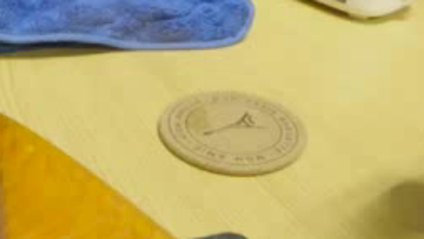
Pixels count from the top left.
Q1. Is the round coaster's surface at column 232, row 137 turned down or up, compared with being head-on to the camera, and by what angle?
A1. 54° up

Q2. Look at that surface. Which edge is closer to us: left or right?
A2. left

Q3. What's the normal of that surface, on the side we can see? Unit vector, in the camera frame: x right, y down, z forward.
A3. (0.22, -0.81, -0.54)

